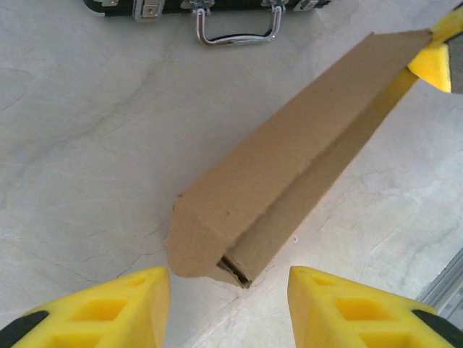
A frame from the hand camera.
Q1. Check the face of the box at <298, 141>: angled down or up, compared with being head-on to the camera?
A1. Up

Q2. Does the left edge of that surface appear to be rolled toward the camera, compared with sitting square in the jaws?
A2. Nope

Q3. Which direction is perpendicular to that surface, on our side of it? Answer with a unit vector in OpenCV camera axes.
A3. x=-0.18, y=-0.70, z=-0.69

